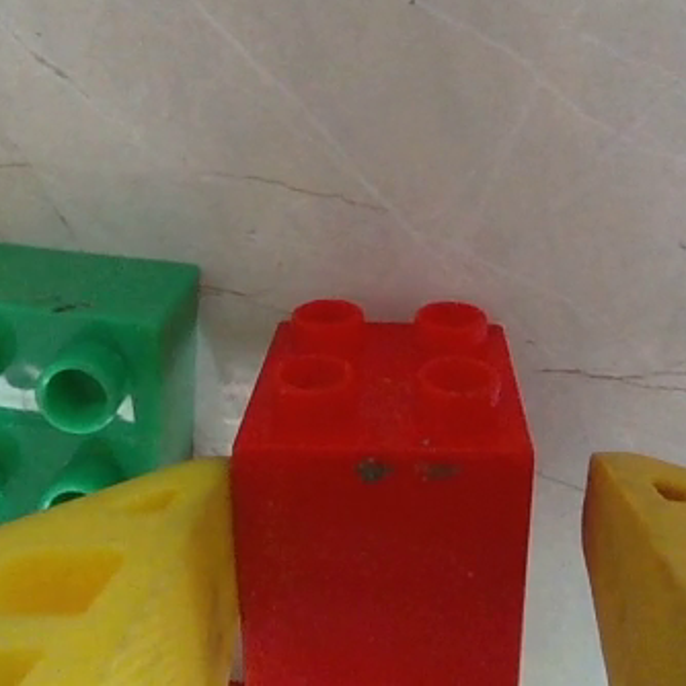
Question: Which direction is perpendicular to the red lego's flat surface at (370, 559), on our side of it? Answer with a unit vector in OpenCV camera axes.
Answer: x=-0.09, y=0.41, z=-0.91

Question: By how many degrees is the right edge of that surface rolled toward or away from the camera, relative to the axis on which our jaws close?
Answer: toward by 1 degree

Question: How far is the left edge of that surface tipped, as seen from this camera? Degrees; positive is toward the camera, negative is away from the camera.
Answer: -4

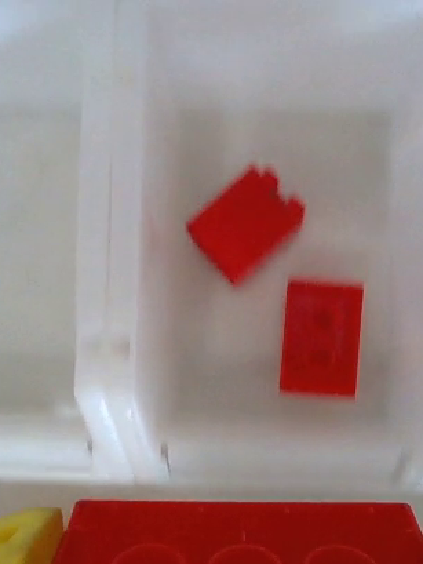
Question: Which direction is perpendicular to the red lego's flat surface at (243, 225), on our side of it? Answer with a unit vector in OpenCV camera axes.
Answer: x=-0.03, y=-0.13, z=-0.99

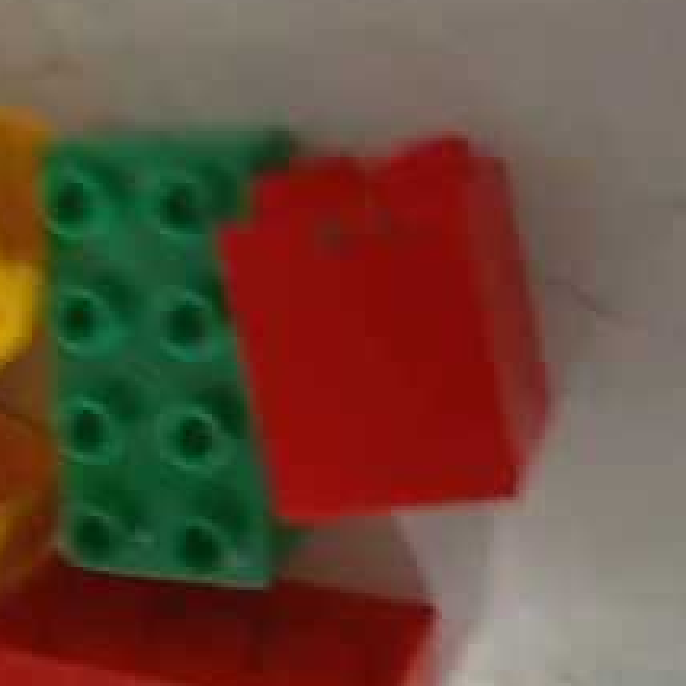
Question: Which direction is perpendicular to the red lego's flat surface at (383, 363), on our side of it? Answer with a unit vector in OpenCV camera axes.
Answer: x=-0.29, y=0.24, z=-0.93

